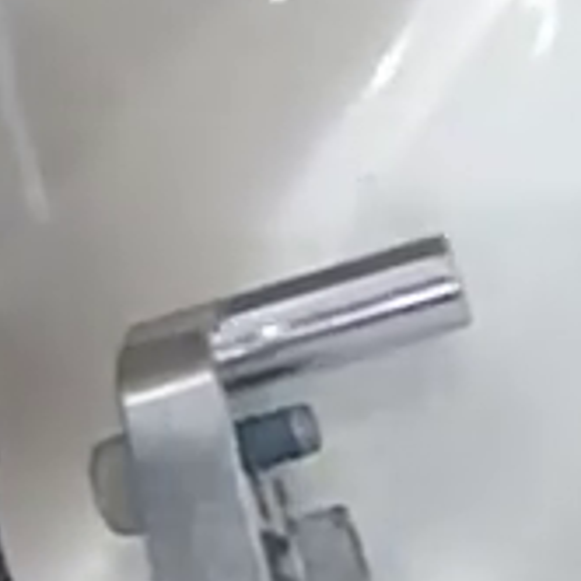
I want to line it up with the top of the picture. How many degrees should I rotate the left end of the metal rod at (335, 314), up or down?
turn it 16° up
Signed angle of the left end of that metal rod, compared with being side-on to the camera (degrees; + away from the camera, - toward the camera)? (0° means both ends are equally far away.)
1
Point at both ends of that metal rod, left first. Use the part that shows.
(208, 351) and (461, 278)
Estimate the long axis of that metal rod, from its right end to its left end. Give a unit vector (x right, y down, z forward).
x=-0.96, y=0.28, z=0.04
